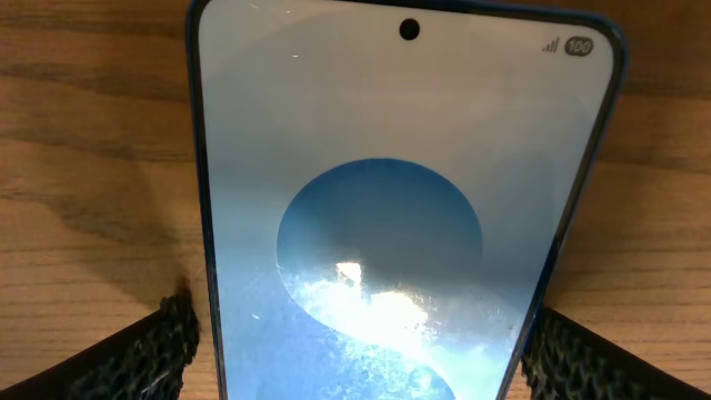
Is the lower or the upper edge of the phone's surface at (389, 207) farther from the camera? The lower edge
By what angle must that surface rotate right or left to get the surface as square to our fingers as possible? Turn it left by 1 degree
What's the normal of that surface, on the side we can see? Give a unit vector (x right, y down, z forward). (0.01, 0.36, -0.93)
